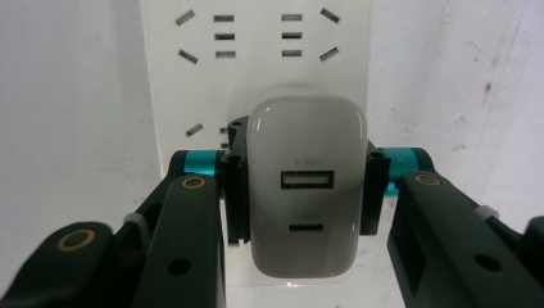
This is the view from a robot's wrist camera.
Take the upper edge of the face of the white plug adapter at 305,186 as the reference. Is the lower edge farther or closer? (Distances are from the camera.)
farther
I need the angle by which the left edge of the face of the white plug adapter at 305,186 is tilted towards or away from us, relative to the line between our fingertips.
away by 1°
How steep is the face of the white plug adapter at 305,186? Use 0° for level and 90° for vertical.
1°
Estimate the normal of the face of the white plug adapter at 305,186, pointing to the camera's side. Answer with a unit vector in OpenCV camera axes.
[-0.01, 0.27, -0.96]
